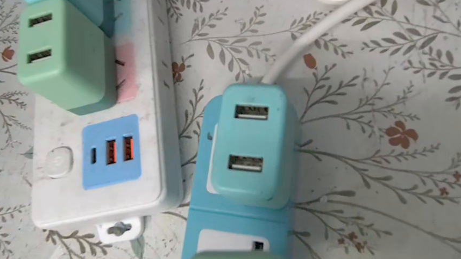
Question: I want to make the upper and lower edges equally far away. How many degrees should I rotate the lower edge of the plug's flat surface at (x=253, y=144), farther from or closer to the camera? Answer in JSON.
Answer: {"turn": "farther", "degrees": 12}

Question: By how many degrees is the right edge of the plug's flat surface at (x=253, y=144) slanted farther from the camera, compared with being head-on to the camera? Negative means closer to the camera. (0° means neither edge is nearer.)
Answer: -9

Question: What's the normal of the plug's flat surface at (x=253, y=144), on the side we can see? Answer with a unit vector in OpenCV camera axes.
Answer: [-0.22, -0.25, -0.94]

